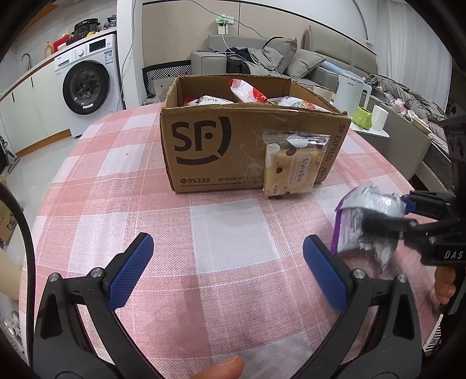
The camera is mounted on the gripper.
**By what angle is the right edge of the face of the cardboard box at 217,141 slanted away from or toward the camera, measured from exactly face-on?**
away from the camera by 7°

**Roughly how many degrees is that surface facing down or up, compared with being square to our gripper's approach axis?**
down by 29°

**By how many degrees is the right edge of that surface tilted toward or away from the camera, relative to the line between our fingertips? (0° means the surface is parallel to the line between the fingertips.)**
away from the camera by 8°

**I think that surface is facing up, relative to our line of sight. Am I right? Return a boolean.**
false

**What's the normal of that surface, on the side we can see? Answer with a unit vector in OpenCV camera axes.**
x=0.17, y=0.72, z=-0.67

